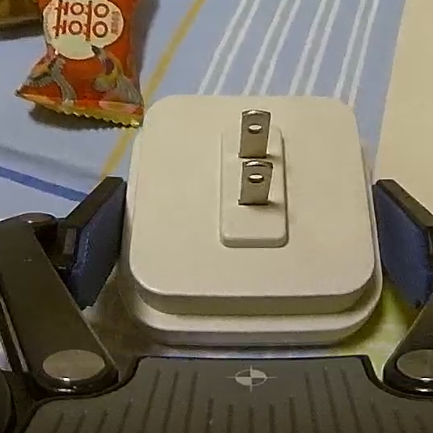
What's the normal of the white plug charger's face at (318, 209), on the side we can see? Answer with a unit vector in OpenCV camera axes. [-0.03, -0.46, -0.89]
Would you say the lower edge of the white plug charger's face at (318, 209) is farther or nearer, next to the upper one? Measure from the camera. nearer
